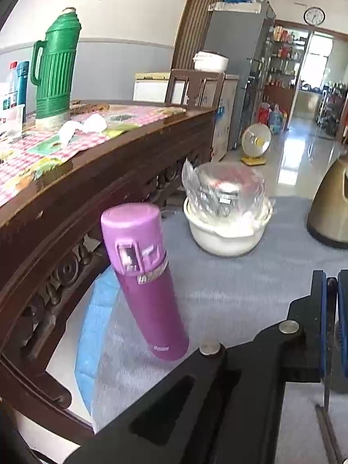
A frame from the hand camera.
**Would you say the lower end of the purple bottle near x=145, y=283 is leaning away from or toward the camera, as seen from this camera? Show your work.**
Ends: lower x=176, y=359; upper x=126, y=203
Axis, upper to lower (right, down, forward): x=0.08, y=0.79, z=0.61
Result: away from the camera

